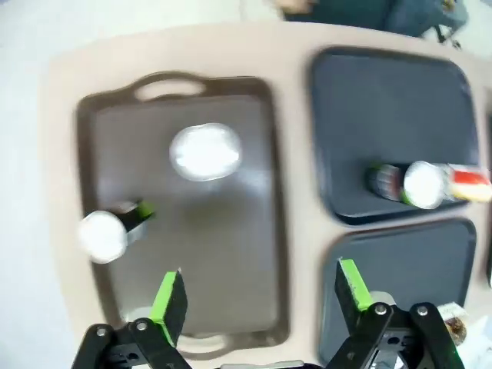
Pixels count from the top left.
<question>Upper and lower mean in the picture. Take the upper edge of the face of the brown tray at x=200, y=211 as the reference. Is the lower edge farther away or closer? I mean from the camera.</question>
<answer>farther away</answer>
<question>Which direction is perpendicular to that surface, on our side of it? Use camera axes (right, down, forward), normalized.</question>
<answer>[0.06, 0.09, -0.99]</answer>
